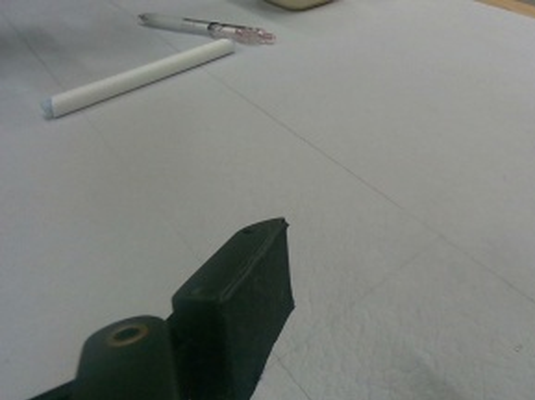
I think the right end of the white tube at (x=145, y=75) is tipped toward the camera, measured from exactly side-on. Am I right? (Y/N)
N
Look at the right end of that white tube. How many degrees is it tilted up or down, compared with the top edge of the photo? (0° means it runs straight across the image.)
19 degrees up
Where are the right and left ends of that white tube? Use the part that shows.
(x=232, y=44) and (x=43, y=110)
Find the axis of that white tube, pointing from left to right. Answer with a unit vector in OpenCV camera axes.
x=0.78, y=-0.52, z=0.36
